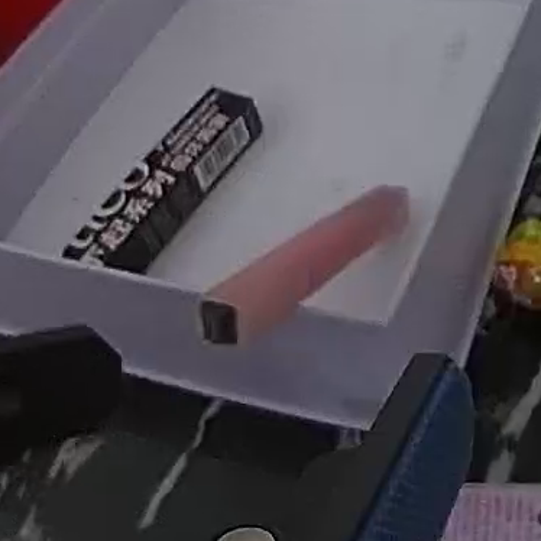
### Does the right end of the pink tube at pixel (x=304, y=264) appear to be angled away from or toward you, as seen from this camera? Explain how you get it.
Ends: right (x=406, y=192); left (x=203, y=337)
Axis, left to right (right, down, forward): x=0.44, y=-0.29, z=0.85
Result: away

